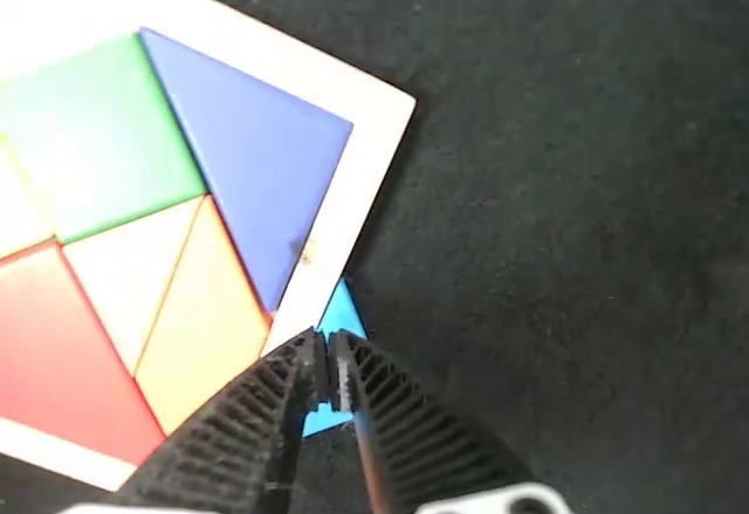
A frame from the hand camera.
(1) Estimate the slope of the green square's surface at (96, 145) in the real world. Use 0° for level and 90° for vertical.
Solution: 1°
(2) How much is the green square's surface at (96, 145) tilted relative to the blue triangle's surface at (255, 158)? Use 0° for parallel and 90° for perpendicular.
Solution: 2°
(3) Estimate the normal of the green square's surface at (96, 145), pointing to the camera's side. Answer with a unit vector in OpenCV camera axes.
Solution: x=0.04, y=0.18, z=-0.98
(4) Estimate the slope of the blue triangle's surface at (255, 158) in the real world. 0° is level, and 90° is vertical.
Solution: 1°
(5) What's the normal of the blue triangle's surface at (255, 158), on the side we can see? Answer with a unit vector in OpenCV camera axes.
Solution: x=0.05, y=0.21, z=-0.98
